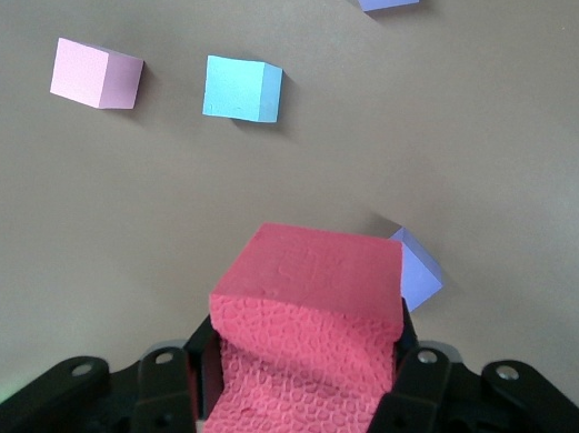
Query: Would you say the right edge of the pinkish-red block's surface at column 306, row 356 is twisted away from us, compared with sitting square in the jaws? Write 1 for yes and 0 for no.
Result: 0
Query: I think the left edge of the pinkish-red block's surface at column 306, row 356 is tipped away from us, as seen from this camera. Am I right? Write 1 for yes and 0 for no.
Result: 1
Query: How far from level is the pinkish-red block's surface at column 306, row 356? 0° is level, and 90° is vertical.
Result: 2°.
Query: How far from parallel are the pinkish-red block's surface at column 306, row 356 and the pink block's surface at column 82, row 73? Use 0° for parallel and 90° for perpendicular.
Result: 3°.
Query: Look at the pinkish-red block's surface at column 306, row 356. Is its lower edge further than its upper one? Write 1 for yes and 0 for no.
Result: 1
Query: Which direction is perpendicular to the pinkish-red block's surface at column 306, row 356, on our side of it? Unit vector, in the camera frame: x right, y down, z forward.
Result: [-0.27, 0.19, -0.94]
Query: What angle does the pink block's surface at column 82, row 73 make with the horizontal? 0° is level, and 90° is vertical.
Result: 1°.
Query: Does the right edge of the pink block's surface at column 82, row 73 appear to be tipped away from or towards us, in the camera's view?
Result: Towards us.
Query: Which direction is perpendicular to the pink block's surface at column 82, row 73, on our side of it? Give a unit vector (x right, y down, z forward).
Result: [-0.26, 0.23, -0.94]
